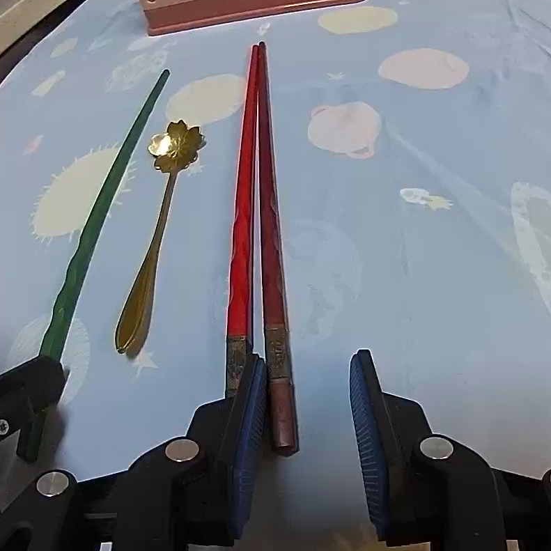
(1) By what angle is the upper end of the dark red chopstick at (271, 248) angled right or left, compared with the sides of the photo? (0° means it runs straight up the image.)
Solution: 4 deg left
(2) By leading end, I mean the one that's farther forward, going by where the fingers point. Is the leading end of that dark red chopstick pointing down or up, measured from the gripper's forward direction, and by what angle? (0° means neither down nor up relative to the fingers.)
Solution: 39 deg up
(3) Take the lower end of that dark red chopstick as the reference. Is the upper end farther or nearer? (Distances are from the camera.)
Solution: farther
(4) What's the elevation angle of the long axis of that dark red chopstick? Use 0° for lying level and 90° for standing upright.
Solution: 1 deg
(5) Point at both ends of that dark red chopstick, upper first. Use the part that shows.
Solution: (261, 42) and (287, 455)
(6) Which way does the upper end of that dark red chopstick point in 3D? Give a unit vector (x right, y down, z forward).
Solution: [-0.06, -0.82, 0.57]
